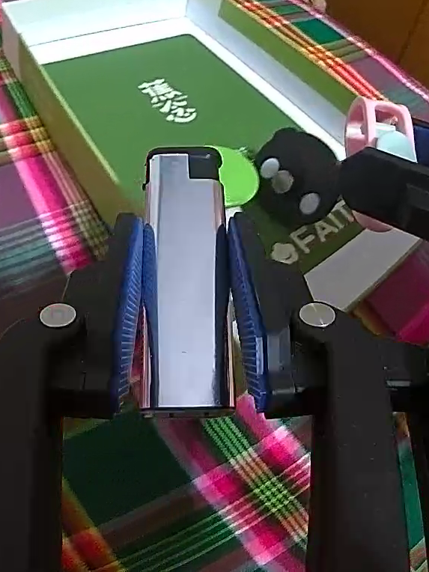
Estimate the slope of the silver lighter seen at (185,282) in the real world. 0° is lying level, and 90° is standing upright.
4 deg
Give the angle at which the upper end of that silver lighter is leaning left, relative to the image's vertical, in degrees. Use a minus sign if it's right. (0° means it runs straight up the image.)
0
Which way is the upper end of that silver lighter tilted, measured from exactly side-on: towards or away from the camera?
Away from the camera
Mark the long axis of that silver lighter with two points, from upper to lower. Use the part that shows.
(185,148) and (185,415)
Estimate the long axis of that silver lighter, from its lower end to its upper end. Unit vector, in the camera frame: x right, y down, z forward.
[-0.04, -0.91, 0.42]
